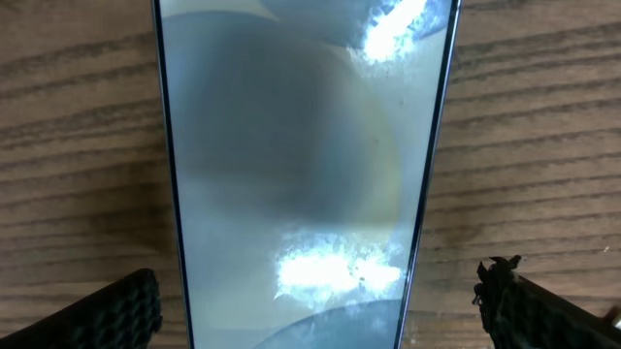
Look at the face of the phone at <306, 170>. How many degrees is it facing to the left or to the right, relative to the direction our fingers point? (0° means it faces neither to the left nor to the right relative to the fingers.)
To the right by 1°
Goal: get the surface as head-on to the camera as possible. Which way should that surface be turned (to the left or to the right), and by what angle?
0°
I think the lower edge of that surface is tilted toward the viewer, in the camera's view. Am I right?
No
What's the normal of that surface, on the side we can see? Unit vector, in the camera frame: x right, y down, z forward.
(0.01, 0.33, -0.94)
